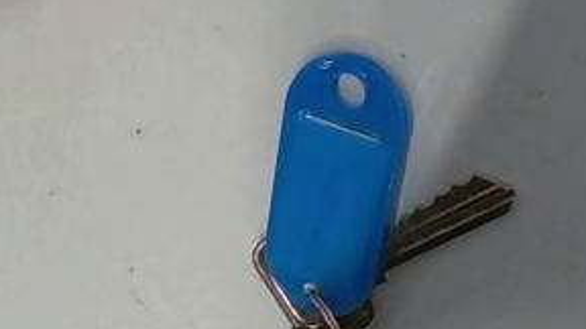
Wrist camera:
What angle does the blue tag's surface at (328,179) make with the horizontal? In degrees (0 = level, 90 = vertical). 6°
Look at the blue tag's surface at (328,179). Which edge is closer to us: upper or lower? The upper edge
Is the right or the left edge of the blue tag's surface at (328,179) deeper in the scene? The left edge
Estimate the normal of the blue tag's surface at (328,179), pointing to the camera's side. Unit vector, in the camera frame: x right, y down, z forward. [-0.49, 0.25, -0.83]
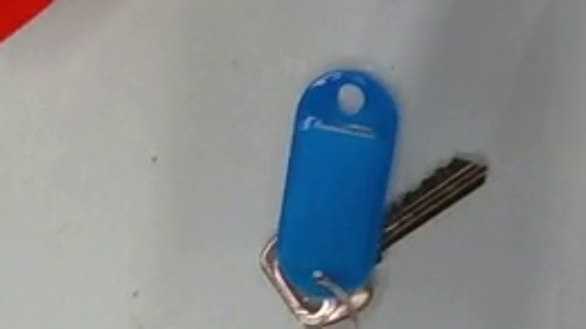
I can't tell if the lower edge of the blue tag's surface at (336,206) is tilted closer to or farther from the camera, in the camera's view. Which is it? Farther from the camera
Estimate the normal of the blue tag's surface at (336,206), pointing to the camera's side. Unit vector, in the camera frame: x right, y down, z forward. [-0.32, 0.15, -0.94]
